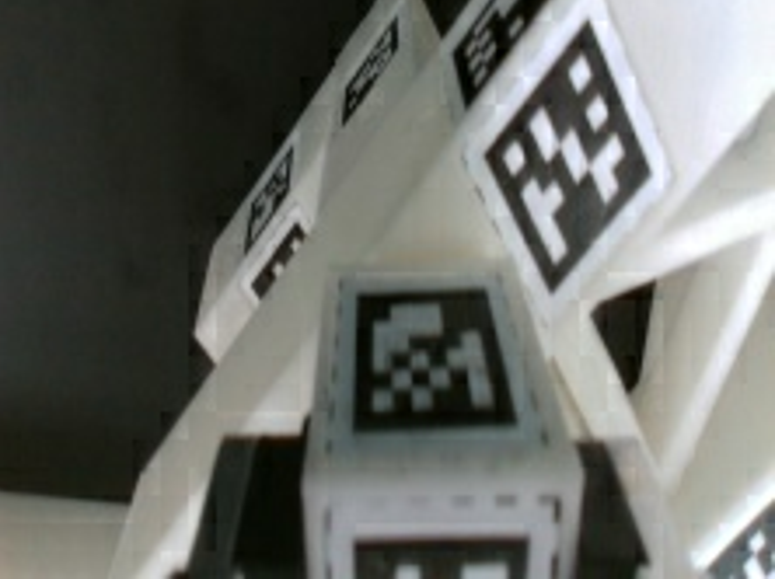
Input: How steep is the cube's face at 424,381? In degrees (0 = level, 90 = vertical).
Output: 89 degrees
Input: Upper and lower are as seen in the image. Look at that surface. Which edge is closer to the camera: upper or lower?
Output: the lower edge
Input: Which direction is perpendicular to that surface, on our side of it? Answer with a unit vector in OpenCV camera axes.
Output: (-0.01, -0.87, -0.50)
